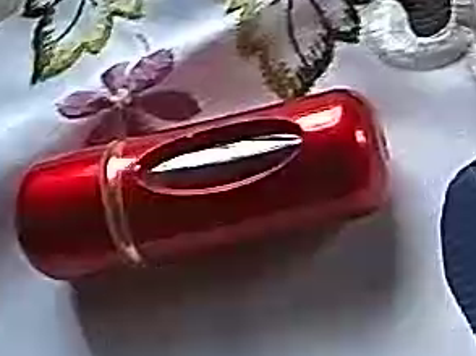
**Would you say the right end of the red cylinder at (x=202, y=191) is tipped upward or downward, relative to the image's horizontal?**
Upward.

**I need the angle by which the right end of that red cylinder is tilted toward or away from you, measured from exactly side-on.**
Toward me by 14 degrees.

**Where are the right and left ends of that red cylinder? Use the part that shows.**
(x=382, y=137) and (x=19, y=238)

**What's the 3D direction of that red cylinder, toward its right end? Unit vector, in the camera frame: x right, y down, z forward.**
[0.94, -0.27, -0.19]

